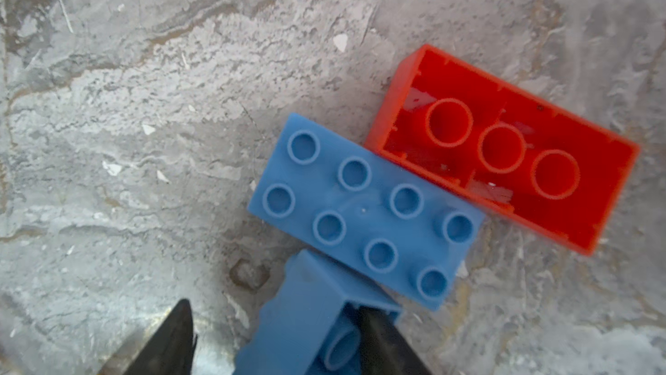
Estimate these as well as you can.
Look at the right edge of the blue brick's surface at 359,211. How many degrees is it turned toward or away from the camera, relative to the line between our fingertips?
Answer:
Toward by 4°.
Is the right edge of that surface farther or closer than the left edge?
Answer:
Farther.
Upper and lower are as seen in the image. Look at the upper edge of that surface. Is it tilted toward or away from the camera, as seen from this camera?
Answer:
Toward.
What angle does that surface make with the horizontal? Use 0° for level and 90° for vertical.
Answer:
1°.
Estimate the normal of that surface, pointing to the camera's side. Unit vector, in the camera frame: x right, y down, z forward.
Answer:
[0.12, 0.14, -0.98]
